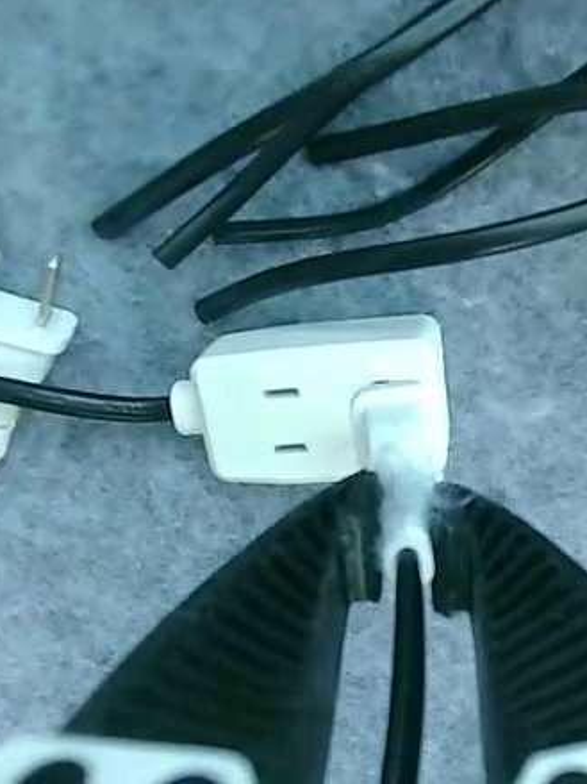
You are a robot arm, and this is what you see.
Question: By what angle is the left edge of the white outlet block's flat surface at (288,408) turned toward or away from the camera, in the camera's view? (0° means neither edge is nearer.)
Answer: away by 16 degrees

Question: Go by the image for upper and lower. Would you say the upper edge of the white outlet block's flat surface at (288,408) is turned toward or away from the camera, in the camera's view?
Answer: toward

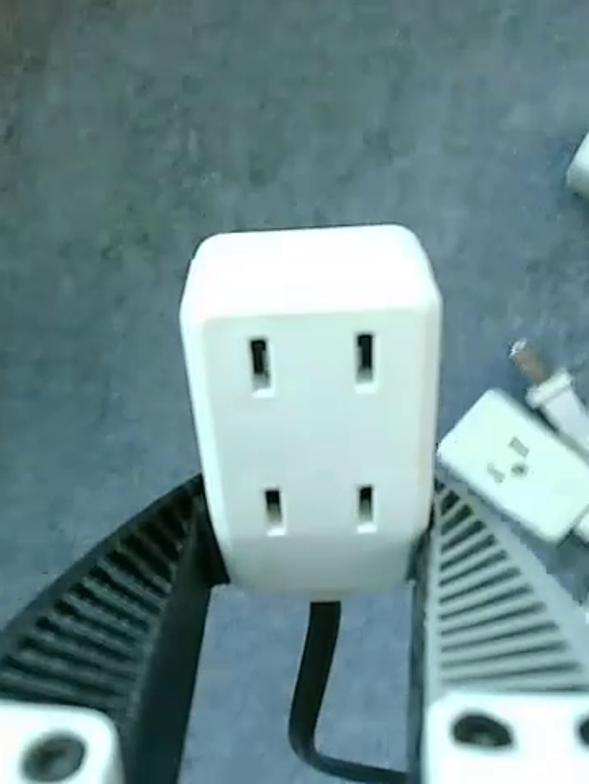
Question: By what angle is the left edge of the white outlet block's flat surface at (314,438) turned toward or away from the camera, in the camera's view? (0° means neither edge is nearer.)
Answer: 0 degrees

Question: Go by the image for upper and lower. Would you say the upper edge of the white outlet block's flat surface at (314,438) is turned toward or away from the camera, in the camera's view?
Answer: toward

